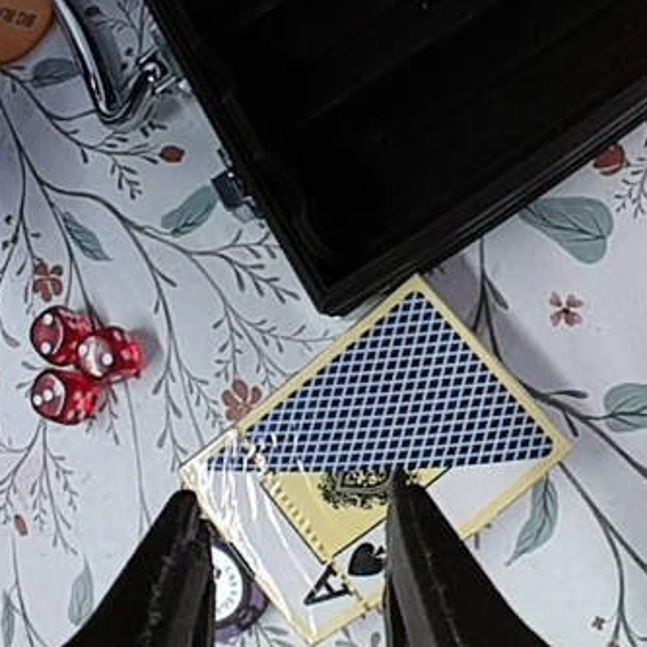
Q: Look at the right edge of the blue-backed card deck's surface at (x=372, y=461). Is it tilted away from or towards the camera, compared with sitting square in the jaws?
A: towards
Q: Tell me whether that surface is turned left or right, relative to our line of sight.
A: left
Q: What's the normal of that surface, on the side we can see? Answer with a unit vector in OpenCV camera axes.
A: [-0.23, -0.11, -0.97]
